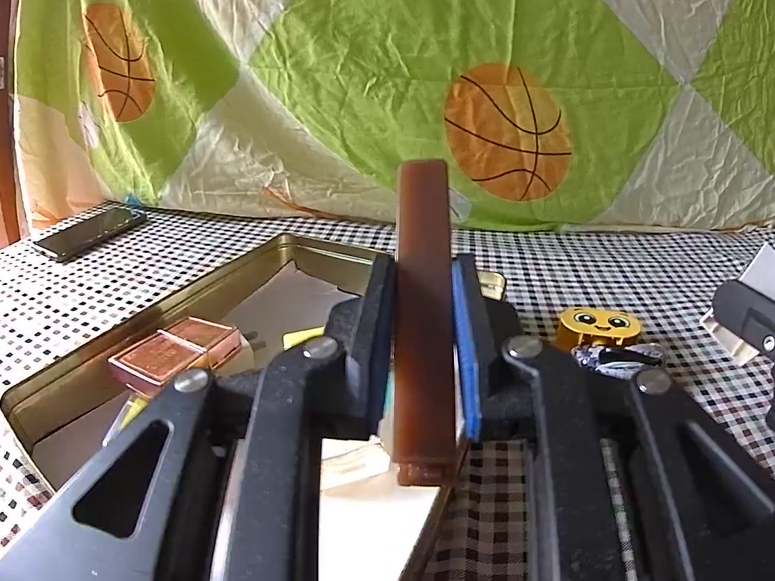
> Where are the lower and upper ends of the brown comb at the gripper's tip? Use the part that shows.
(424, 485) and (423, 159)
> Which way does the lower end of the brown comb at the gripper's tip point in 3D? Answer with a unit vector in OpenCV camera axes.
x=-0.04, y=0.93, z=-0.36
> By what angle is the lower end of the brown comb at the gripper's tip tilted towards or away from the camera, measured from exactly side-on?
19 degrees towards.
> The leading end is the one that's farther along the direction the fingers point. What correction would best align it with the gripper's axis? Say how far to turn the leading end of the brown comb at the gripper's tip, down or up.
Turn it 36 degrees down.
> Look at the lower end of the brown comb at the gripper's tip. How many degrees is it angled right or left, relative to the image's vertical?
0 degrees.
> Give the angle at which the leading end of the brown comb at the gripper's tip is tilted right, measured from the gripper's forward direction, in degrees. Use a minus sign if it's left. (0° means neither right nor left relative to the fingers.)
0
